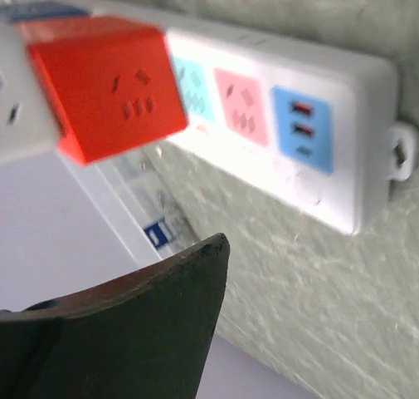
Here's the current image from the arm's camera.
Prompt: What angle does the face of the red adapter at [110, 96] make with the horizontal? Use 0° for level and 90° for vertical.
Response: 89°

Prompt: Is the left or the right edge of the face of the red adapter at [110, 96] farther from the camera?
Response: The right edge

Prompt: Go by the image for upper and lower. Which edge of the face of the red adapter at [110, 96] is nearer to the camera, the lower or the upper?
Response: The upper edge

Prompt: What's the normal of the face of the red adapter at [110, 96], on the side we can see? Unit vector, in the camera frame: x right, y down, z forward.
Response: [0.58, 0.35, -0.74]

